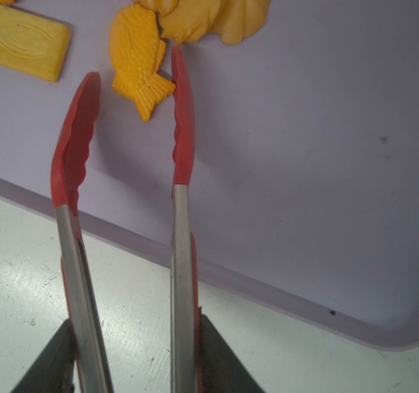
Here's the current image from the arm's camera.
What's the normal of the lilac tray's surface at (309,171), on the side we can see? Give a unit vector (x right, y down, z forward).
[0.27, 0.03, -0.96]

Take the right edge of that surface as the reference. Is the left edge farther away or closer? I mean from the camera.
closer

